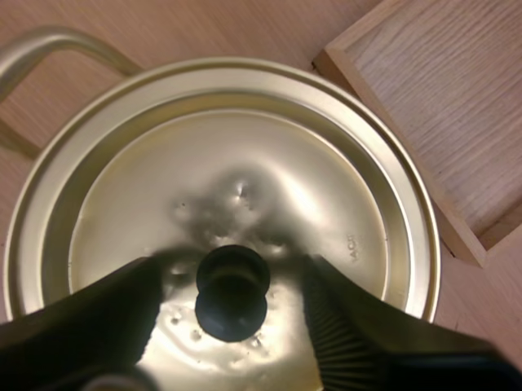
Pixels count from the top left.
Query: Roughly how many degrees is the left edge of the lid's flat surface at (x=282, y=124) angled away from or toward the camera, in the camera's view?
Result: 7 degrees toward the camera
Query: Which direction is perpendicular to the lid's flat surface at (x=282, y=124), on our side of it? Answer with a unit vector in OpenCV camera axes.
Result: (0.05, 0.13, -0.99)
